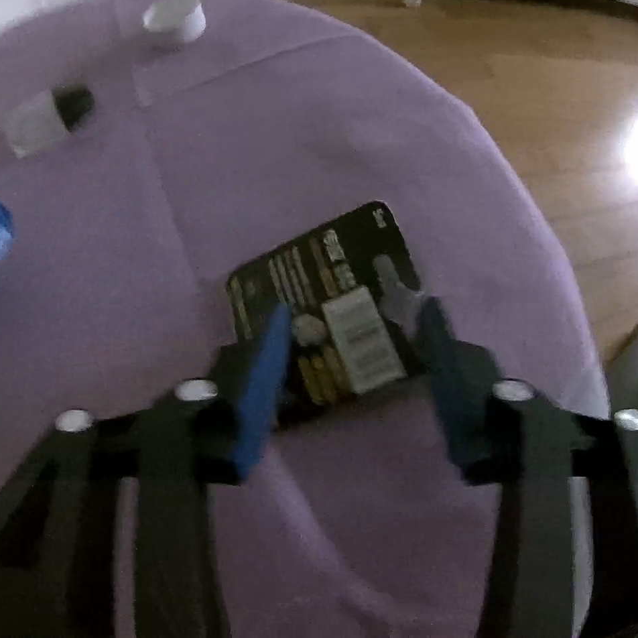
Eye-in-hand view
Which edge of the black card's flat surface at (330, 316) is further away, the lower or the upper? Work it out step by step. Normal (right, down, forward): (-0.30, -0.20, -0.93)
Result: upper
